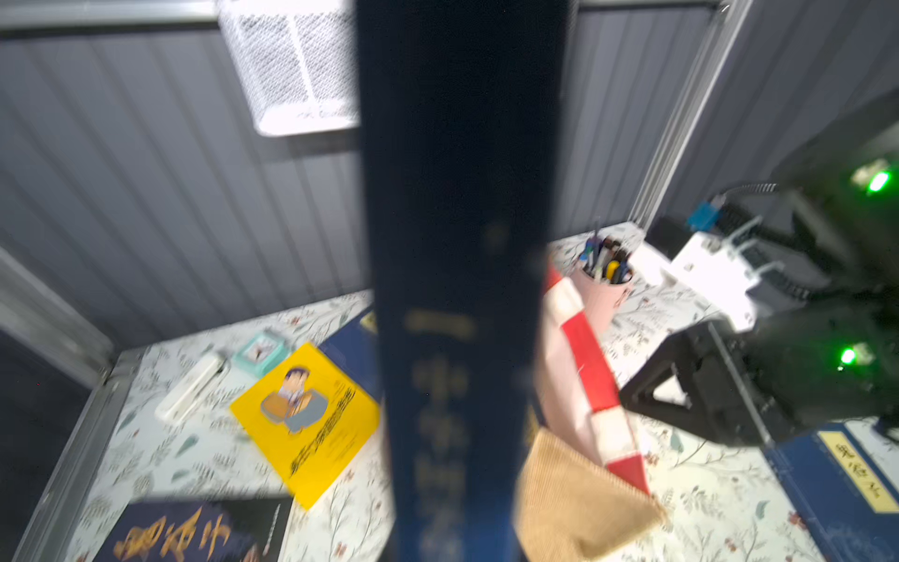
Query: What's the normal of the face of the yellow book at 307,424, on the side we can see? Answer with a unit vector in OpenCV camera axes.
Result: (-0.03, -0.70, -0.71)
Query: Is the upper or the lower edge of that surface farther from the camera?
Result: upper
